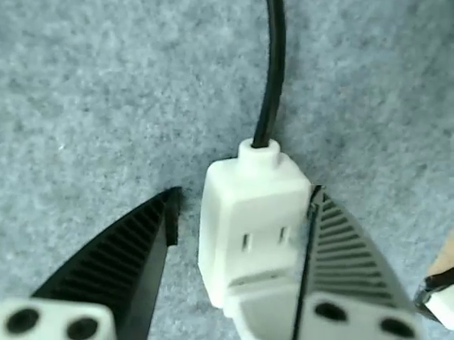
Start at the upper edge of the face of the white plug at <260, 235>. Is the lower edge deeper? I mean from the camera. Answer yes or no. yes
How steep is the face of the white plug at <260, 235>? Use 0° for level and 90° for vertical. 2 deg
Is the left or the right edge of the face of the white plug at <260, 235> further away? the right edge
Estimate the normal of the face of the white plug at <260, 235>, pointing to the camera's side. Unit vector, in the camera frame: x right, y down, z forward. [0.35, 0.52, -0.78]
